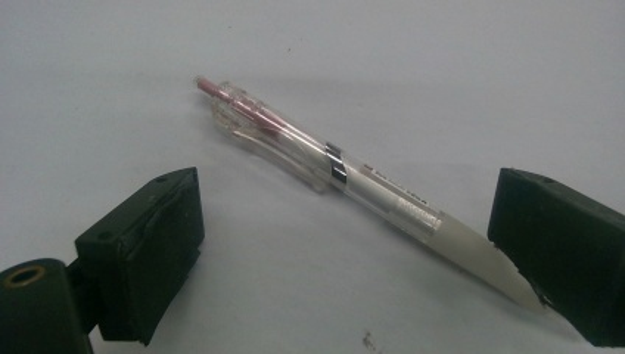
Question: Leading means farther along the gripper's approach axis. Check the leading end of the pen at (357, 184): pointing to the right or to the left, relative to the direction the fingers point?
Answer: Left

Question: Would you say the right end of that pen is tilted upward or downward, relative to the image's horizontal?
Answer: Down

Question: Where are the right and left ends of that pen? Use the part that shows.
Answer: (551, 298) and (192, 87)

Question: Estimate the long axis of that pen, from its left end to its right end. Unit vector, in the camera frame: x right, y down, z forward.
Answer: [0.84, 0.50, -0.21]

